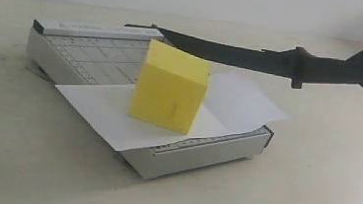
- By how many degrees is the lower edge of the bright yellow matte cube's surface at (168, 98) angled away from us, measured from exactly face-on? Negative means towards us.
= 28
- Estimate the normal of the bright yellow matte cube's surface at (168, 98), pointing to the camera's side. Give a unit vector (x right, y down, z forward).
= [-0.08, 0.47, -0.88]
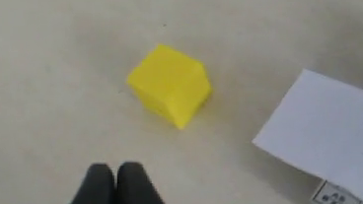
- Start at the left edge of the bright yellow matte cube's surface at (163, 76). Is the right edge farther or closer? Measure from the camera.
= closer
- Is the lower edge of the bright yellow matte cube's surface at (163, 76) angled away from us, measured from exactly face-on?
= no
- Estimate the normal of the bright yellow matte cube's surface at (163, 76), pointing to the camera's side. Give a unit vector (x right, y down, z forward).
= [-0.25, -0.52, -0.82]
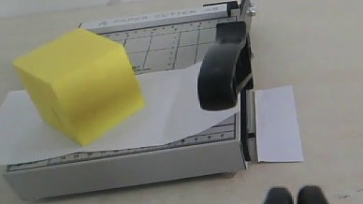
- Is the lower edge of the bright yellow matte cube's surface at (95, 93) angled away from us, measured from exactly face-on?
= yes
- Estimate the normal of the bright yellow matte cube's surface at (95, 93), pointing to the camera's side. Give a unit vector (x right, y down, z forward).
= [0.63, 0.32, -0.70]
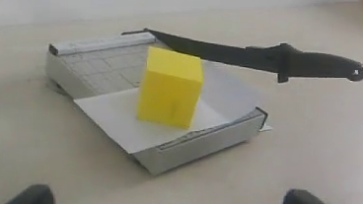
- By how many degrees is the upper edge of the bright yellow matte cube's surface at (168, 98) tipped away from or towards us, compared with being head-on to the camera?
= 31° towards
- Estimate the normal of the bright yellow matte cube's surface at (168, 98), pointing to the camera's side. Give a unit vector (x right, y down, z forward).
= [0.01, 0.52, -0.86]
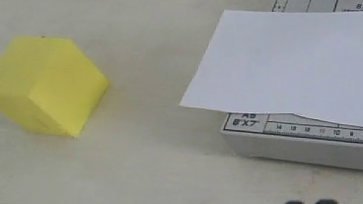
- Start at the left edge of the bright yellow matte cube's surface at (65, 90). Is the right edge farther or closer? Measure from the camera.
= farther
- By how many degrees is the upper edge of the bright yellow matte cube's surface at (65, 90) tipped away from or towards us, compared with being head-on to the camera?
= 3° towards
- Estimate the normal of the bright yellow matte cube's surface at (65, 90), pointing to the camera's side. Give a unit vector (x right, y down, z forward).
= [0.81, 0.05, -0.59]
